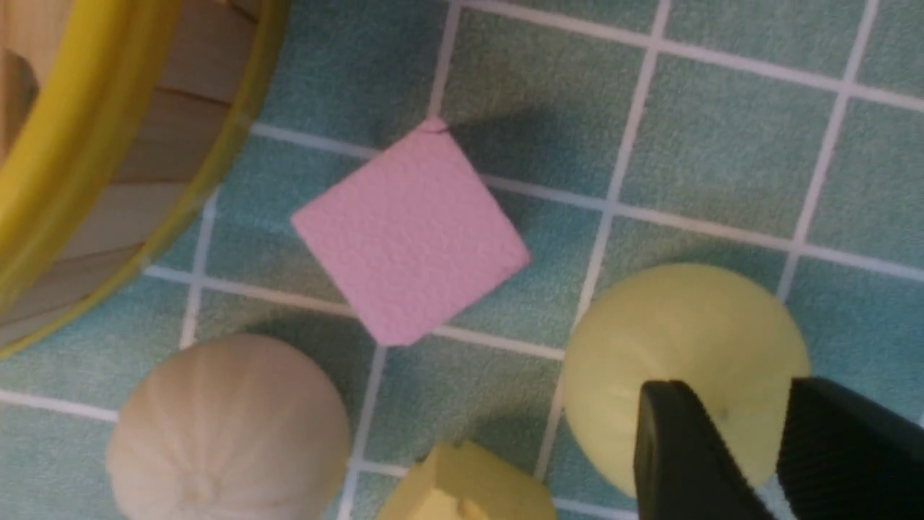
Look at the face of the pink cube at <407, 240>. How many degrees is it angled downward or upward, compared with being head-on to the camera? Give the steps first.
Normal (right, down, forward): [0.01, 0.14, -0.99]
Result: 7 deg downward
